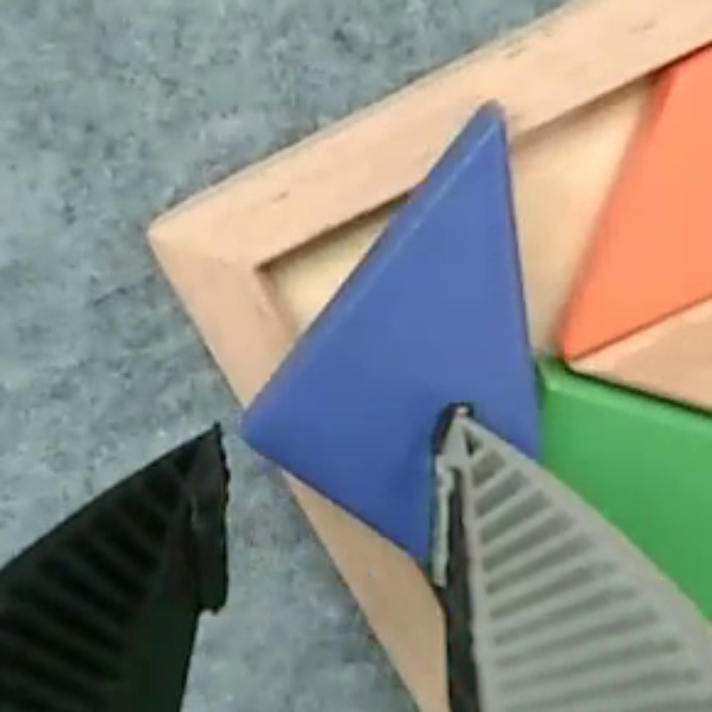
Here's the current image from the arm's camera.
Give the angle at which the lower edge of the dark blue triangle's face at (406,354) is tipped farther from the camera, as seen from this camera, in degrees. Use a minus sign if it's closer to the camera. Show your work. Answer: Normal (right, down, forward): (0.03, 0.33, -0.94)
Result: 19
